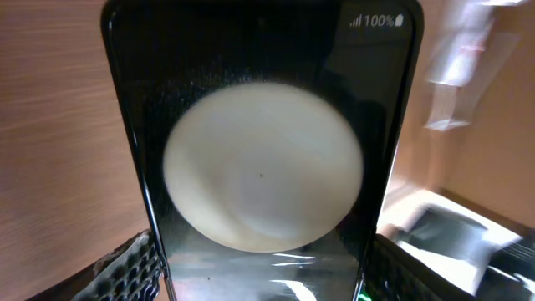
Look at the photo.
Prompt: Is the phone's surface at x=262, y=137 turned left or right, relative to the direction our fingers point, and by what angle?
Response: 0°

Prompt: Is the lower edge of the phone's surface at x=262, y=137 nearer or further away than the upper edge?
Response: further away

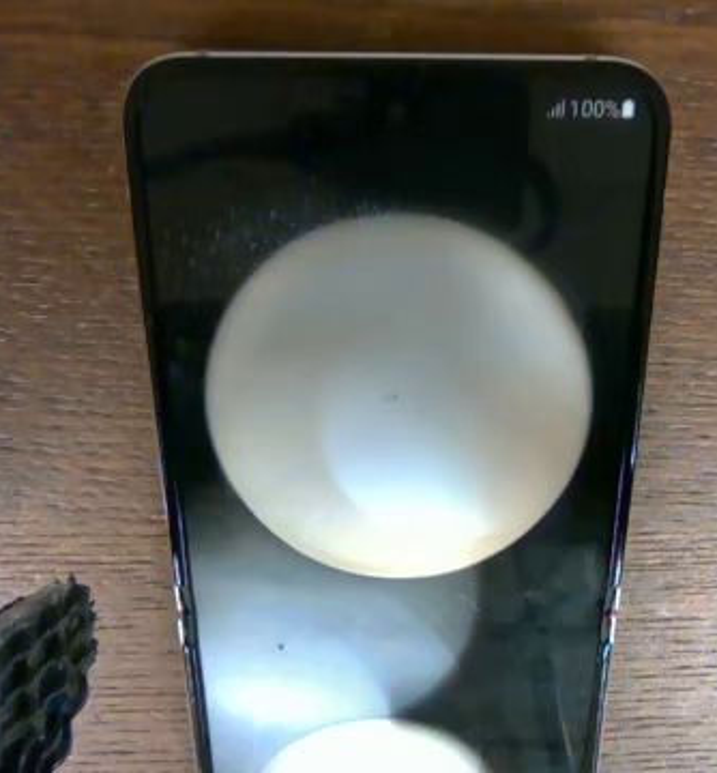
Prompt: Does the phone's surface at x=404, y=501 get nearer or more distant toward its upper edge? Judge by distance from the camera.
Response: nearer

